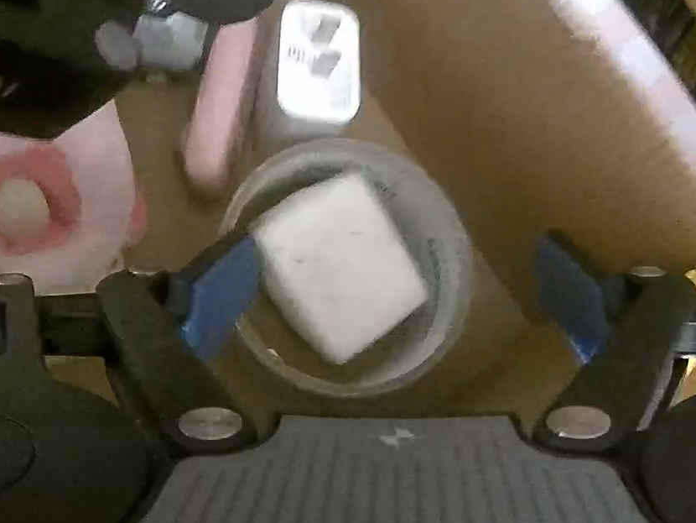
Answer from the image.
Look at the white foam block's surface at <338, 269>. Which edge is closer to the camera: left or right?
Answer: The left edge.
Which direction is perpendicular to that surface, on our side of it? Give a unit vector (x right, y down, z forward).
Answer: [0.24, 0.01, -0.97]
